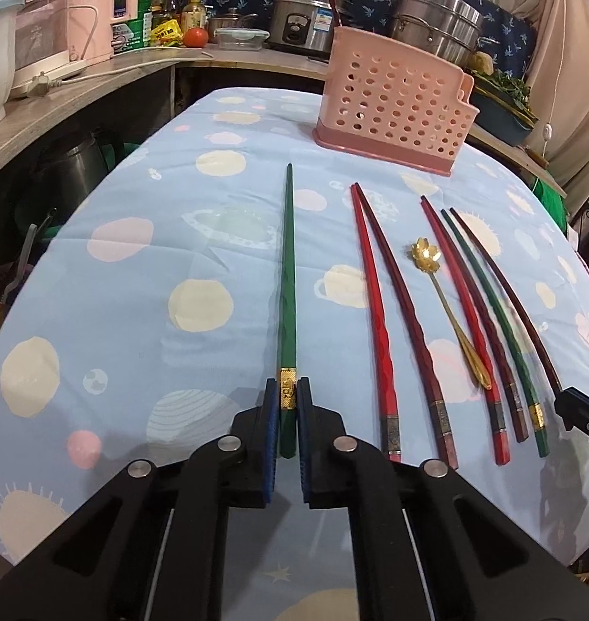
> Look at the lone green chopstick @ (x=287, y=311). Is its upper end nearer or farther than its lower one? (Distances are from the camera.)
Farther.
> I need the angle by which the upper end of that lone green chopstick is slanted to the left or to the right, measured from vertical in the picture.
0 degrees.
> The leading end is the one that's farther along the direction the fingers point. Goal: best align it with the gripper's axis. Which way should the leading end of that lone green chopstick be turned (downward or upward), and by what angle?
Turn it 39 degrees downward.
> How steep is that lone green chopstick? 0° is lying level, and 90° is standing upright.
2 degrees.
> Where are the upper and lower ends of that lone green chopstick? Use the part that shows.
(x=288, y=164) and (x=287, y=458)
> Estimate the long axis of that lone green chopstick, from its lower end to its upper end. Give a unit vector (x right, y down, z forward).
[-0.01, -0.81, 0.58]
